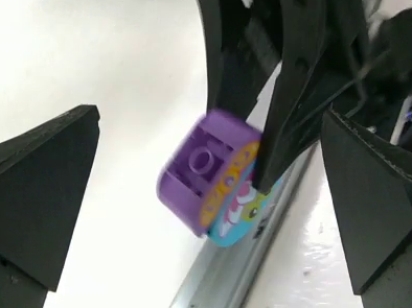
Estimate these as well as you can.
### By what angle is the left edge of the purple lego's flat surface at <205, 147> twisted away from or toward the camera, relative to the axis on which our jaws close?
21 degrees away from the camera.

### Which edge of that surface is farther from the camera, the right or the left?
The left edge.

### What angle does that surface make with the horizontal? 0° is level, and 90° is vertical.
33 degrees.

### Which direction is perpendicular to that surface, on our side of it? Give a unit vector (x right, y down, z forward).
[-0.40, -0.36, -0.84]

